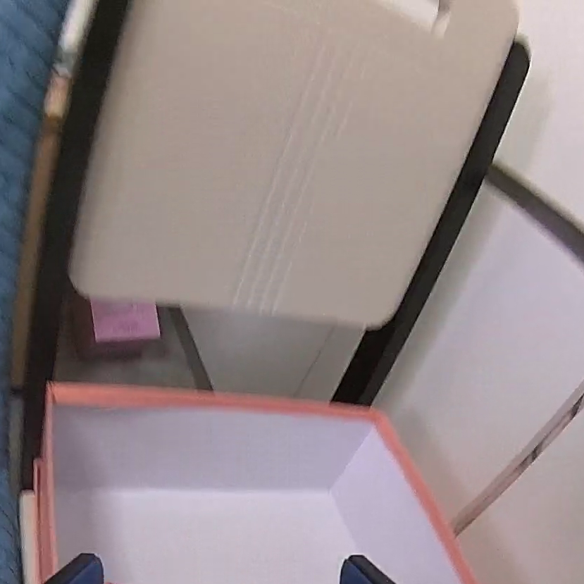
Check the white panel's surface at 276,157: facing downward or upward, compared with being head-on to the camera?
Down

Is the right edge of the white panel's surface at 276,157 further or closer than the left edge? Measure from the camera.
Further

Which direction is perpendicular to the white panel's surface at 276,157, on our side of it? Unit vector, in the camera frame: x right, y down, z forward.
(0.44, 0.48, -0.76)

